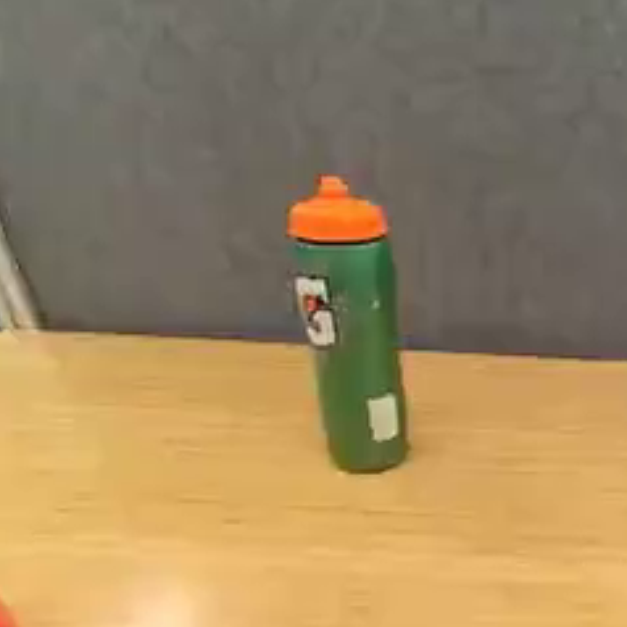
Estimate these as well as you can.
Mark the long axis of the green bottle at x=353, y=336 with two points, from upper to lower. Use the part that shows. x=328, y=177 and x=374, y=471
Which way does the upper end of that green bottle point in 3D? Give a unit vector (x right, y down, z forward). [-0.13, -0.96, -0.25]
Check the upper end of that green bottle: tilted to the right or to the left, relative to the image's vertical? To the left
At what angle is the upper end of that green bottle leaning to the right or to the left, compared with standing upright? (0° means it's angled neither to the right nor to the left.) 1° to the left
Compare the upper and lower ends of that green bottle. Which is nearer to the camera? The upper end
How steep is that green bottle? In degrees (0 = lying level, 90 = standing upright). 87°
